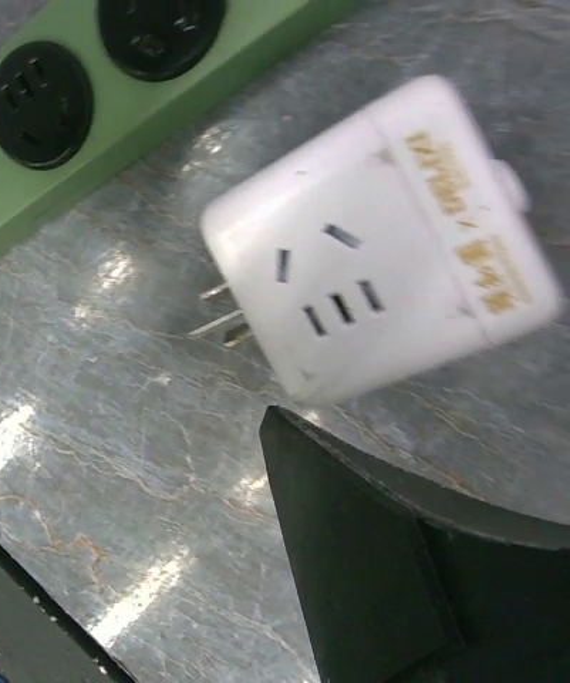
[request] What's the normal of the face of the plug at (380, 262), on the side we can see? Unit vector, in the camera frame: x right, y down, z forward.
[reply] [-0.14, 0.24, -0.96]
